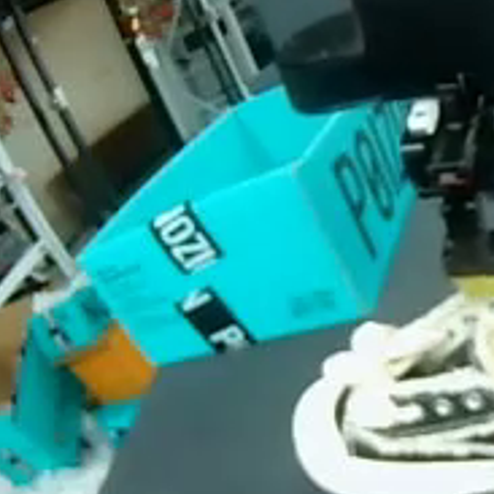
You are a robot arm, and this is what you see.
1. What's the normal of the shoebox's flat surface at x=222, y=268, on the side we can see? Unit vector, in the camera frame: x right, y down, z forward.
x=-0.37, y=0.54, z=-0.75
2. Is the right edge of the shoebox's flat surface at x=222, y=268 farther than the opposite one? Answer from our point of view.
No.
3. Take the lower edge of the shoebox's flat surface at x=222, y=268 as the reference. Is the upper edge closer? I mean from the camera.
Yes.
